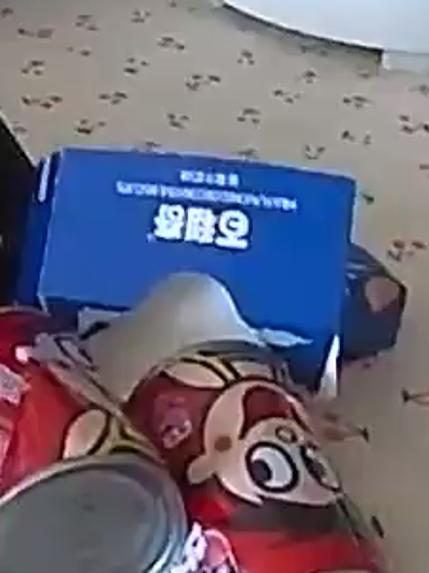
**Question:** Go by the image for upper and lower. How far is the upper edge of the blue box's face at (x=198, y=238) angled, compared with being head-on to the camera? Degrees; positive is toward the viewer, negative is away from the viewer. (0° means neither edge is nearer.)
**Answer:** -12

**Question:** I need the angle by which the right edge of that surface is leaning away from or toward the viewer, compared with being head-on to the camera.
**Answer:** 6° toward the viewer

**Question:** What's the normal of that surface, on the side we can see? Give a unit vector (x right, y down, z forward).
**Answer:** x=-0.09, y=-0.17, z=-0.98

